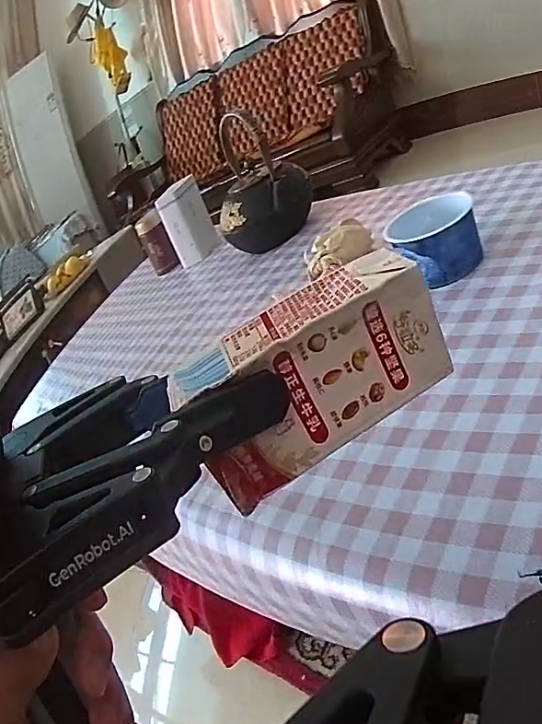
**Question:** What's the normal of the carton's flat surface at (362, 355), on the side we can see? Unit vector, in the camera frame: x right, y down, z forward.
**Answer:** x=0.13, y=0.31, z=-0.94

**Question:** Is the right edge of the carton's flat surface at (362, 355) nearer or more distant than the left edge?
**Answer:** more distant

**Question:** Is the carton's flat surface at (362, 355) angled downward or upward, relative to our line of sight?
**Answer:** downward

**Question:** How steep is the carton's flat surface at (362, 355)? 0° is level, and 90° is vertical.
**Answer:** 84°

